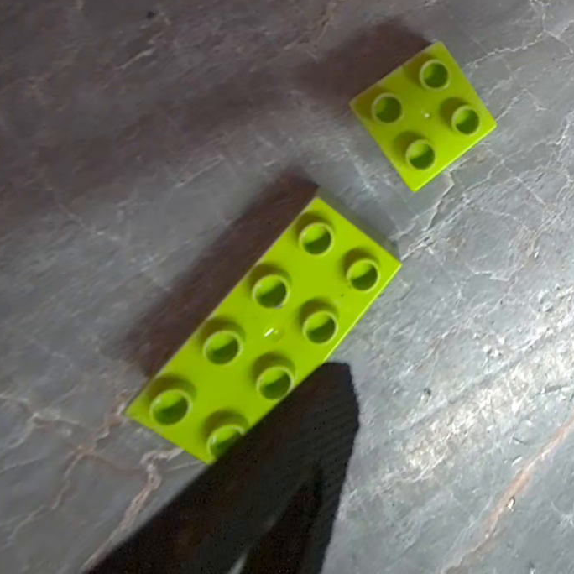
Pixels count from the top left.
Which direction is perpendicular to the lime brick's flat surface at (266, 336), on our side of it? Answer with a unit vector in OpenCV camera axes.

x=-0.07, y=0.25, z=-0.96

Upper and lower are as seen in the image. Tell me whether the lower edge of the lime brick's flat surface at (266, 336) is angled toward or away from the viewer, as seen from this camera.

away

